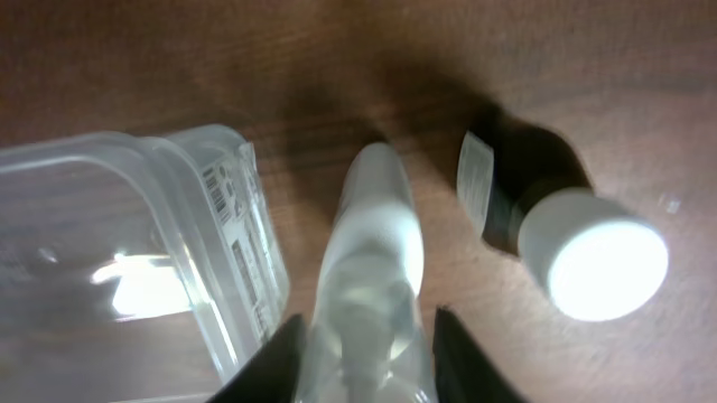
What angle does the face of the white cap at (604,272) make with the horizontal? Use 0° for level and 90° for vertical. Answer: 3°
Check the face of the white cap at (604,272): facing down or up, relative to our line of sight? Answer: down
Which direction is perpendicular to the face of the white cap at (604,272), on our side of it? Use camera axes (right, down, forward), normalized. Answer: (-0.10, 0.35, -0.93)
